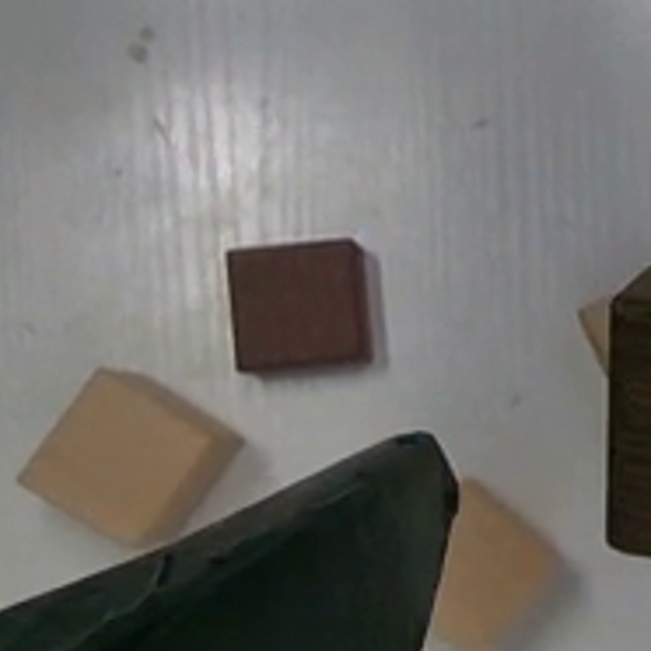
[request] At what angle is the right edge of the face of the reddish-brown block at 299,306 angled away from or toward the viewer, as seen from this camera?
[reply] 12° toward the viewer
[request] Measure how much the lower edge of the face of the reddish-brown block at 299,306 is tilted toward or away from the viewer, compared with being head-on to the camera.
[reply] 7° toward the viewer
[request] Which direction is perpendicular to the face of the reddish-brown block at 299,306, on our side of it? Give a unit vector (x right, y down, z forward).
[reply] x=-0.19, y=-0.11, z=-0.98
